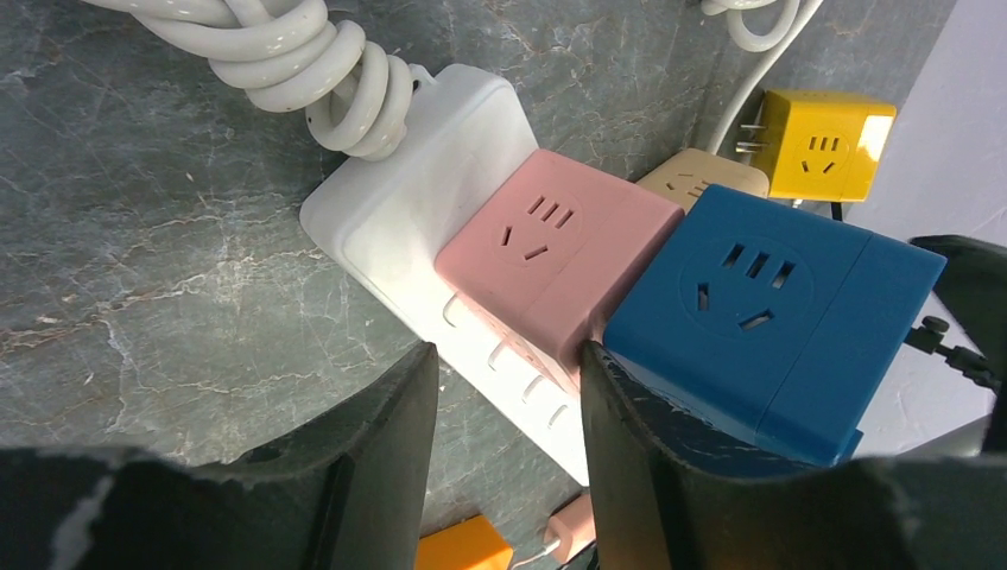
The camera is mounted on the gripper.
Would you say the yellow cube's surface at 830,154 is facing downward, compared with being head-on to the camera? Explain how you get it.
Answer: Normal (right, down, forward): (-0.14, 0.50, -0.85)
Result: Yes.
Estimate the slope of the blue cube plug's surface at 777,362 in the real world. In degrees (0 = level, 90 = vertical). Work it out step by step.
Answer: Normal (right, down, forward): (-0.30, -0.52, -0.80)
Up: (0.65, 0.44, -0.62)
Result: 86 degrees.
